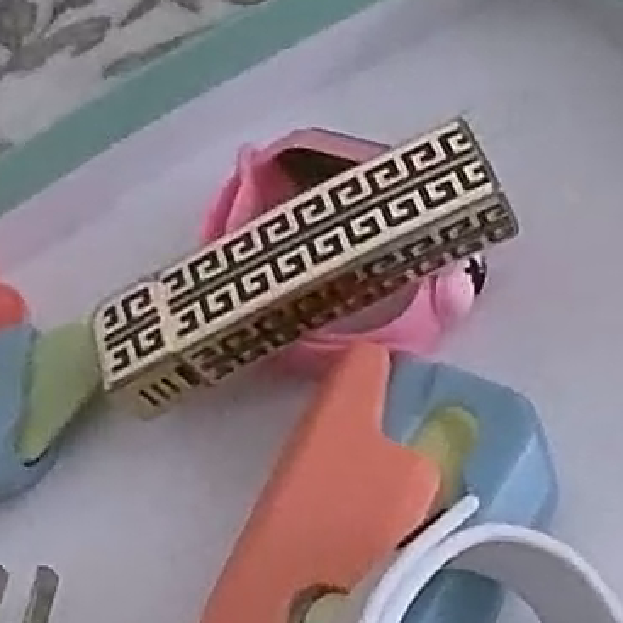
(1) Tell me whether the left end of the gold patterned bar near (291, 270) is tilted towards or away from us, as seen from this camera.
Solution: away
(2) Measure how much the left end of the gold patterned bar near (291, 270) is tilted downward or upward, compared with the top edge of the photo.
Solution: down by 28°
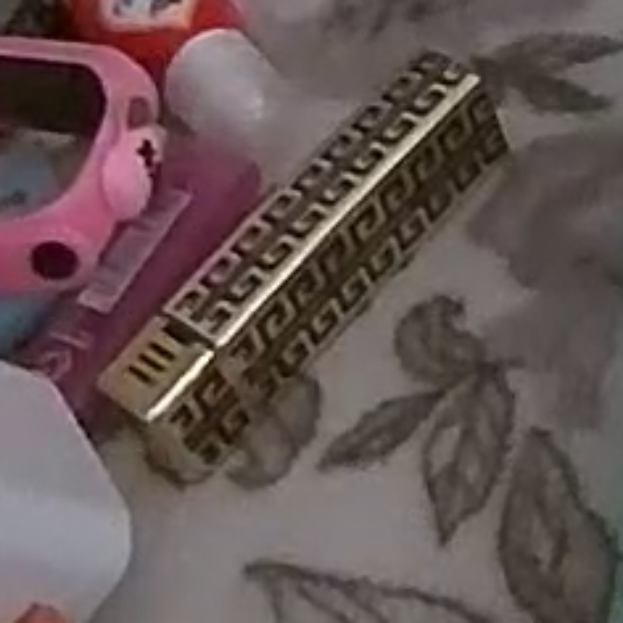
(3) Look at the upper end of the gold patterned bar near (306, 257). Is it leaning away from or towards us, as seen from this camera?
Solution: away
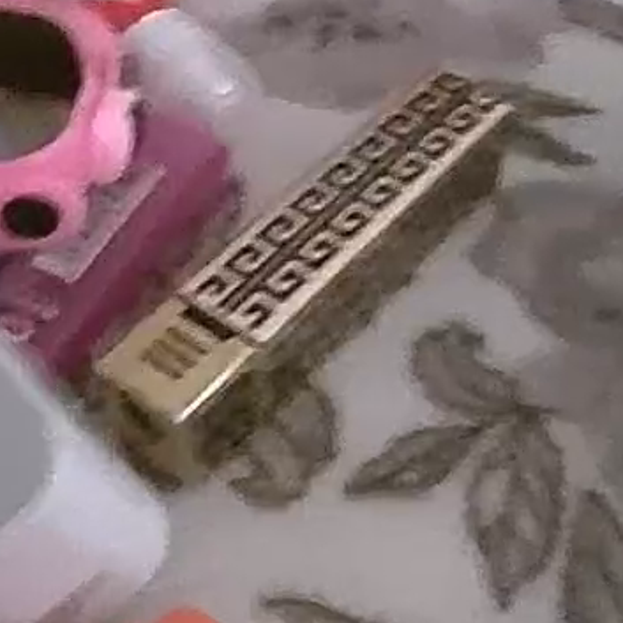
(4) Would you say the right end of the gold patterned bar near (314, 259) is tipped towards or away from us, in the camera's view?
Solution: away
